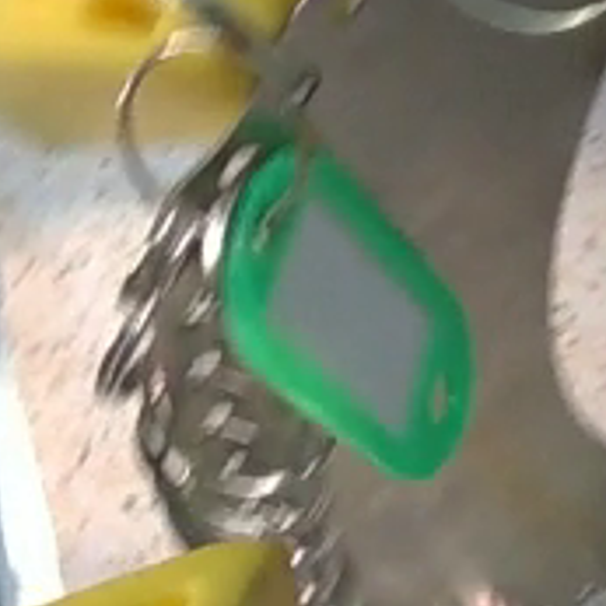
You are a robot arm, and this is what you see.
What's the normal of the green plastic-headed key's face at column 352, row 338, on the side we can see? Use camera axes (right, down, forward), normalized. x=0.70, y=0.16, z=-0.70
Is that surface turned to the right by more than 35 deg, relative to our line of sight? Yes
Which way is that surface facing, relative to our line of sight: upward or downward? Downward
